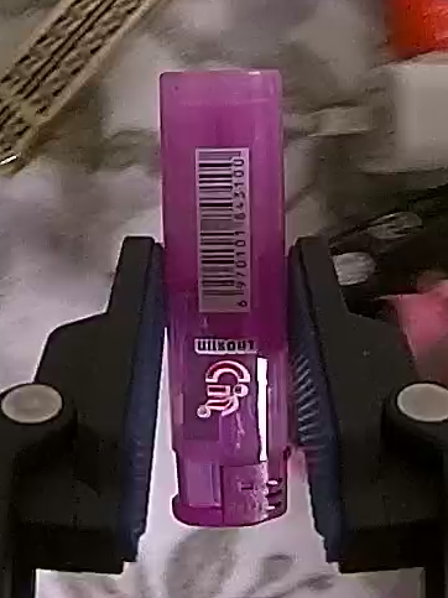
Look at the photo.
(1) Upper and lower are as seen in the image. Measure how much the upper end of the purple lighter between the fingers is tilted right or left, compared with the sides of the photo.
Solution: Left by 2 deg.
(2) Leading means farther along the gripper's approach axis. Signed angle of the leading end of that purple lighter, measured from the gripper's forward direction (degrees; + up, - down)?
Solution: 73
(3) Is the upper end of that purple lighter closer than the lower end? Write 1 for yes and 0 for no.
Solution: 1
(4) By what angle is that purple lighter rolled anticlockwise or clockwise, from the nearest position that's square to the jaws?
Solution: Anticlockwise by 2 deg.
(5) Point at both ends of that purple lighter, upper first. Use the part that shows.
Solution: (217, 69) and (232, 527)
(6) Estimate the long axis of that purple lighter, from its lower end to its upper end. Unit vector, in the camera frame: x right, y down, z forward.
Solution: x=-0.03, y=-0.96, z=-0.28
